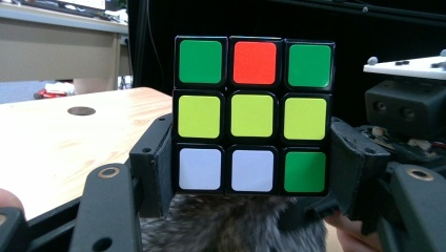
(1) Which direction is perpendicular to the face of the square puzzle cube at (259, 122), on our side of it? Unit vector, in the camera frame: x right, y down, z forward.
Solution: (-0.04, 0.09, -0.99)
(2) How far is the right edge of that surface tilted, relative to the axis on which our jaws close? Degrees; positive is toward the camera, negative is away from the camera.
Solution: 2
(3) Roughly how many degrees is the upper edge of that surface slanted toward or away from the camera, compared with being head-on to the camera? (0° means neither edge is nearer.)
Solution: 4 deg toward
